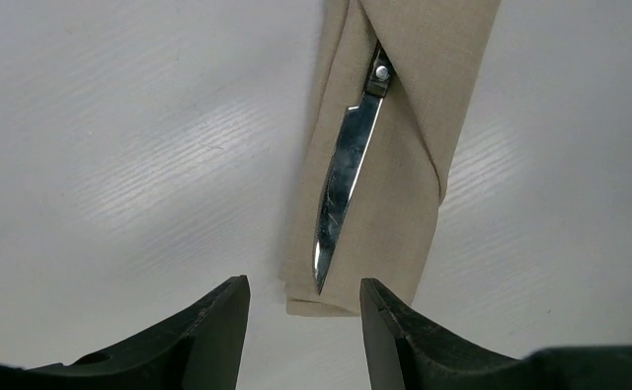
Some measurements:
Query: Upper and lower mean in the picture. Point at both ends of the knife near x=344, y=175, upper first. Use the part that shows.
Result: x=385, y=46 and x=308, y=290
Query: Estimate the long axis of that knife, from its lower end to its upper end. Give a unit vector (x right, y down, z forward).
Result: (0.28, -0.95, -0.16)
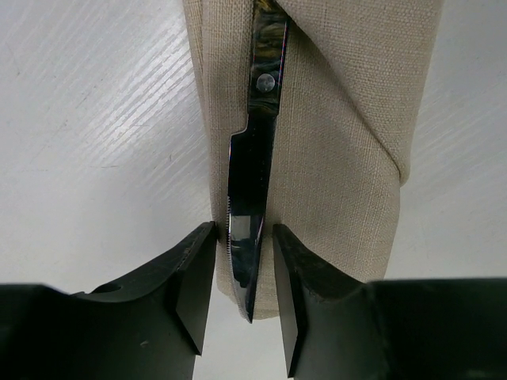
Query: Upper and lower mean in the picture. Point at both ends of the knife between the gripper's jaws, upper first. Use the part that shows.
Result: x=274, y=0 and x=234, y=320
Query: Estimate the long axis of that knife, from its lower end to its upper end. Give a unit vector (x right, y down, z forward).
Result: (0.12, -0.94, -0.32)
